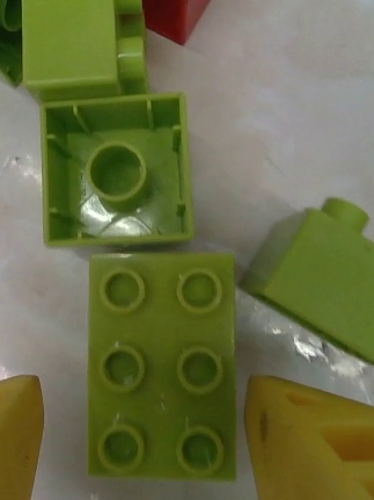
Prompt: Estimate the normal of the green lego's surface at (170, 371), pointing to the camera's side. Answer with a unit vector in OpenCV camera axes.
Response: x=0.03, y=-0.06, z=-1.00

